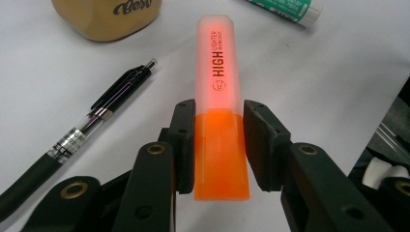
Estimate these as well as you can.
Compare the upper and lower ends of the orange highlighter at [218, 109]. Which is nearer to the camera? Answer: lower
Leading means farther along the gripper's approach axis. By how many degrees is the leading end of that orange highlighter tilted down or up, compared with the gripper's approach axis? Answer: up by 43°
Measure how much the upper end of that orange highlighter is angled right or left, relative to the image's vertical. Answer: left by 3°
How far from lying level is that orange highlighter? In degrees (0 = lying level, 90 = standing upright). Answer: 7°
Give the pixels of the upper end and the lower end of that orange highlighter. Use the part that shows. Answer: [214, 15] and [222, 200]
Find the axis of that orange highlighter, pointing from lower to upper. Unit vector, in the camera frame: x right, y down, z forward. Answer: [-0.01, -0.87, 0.48]
